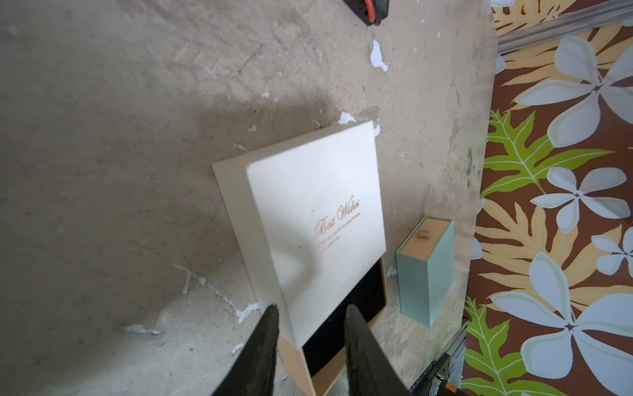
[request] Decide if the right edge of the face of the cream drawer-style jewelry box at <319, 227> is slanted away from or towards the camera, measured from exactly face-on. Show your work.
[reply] Normal (right, down, forward): x=0.70, y=0.11, z=-0.71
Result: away
